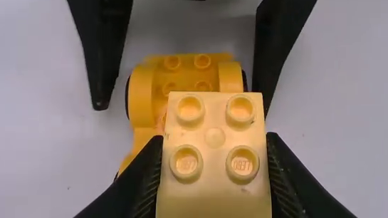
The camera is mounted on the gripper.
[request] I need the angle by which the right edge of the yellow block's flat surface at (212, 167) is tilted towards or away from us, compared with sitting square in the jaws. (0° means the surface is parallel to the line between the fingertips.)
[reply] 0 degrees
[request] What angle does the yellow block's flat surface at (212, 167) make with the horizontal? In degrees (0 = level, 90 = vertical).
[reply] 1 degree
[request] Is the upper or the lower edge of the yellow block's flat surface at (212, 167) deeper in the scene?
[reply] Upper
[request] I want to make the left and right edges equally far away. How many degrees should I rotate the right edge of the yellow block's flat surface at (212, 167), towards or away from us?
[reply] Turn it away from us by 1 degree
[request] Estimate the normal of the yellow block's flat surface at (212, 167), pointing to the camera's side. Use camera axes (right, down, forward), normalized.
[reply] [-0.07, -0.38, -0.92]
